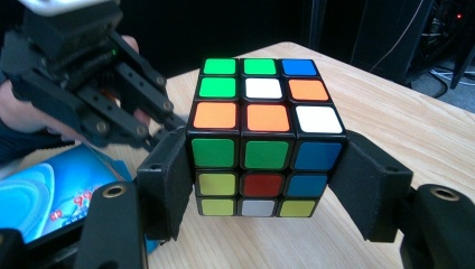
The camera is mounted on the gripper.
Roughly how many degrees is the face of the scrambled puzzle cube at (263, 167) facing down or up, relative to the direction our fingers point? Down by 23 deg
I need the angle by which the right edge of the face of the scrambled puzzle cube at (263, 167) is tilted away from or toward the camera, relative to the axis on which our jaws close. 0 deg
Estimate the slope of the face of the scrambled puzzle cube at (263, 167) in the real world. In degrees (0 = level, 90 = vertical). 89 deg
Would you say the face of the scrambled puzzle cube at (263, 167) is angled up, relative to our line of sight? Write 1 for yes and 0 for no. 0
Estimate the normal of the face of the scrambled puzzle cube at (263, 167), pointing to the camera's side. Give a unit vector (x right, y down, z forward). (0.00, 0.65, -0.76)
